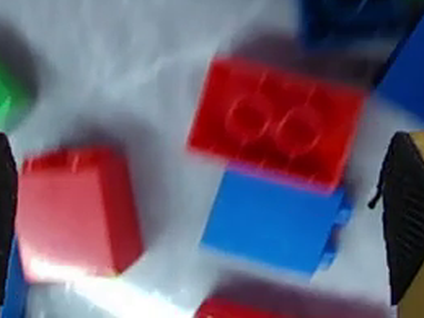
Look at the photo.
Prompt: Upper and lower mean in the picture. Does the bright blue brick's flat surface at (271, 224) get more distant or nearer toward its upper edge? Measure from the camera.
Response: Nearer

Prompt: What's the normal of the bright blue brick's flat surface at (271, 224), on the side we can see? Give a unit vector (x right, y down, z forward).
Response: [-0.18, 0.17, -0.97]

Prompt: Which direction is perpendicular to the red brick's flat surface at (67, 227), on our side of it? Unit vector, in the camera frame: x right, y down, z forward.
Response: [-0.15, 0.15, -0.98]

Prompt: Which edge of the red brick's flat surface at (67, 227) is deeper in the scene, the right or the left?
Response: Left

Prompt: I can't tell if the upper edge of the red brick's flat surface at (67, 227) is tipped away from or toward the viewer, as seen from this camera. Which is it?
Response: Toward

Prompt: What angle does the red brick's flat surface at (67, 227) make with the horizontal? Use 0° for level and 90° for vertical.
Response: 1 degree

